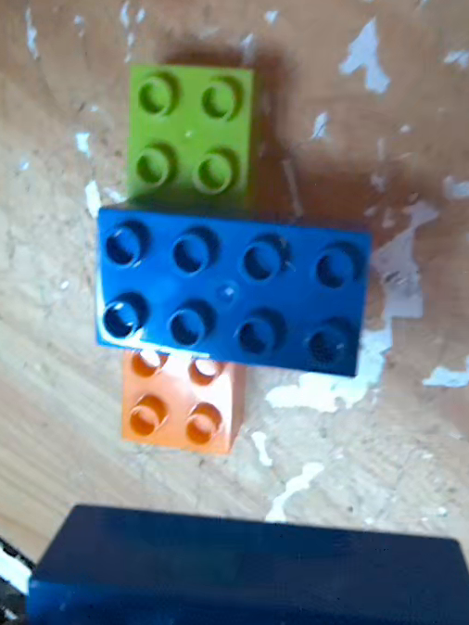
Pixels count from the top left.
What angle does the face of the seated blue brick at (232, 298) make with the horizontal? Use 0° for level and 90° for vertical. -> 2 degrees.
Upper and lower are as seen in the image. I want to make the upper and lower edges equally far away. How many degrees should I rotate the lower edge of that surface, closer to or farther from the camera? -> Turn it 10 degrees closer to the camera.
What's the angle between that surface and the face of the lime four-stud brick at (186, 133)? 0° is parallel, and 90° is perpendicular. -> 3 degrees.
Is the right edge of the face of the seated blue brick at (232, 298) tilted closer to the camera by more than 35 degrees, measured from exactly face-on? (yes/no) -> No.
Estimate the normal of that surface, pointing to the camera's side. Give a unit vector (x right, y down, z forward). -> (-0.22, 0.20, -0.96)
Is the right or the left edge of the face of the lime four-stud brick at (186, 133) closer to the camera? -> The right edge.
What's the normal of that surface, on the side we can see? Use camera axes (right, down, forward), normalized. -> (-0.18, 0.23, -0.96)
